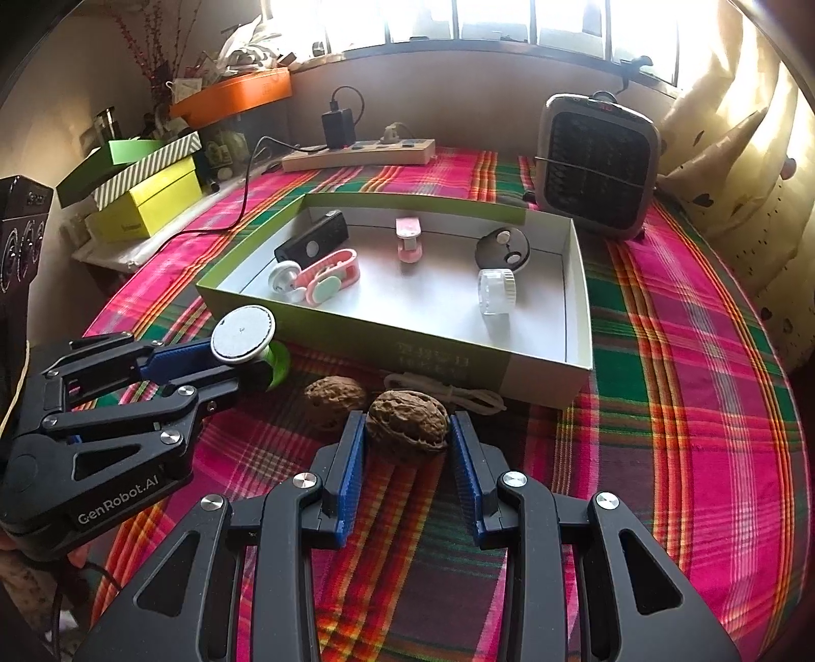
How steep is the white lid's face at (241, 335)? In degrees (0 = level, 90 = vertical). 7 deg
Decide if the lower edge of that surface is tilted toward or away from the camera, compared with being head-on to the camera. toward the camera
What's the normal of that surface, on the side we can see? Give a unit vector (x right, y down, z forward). (-0.05, -0.60, -0.80)
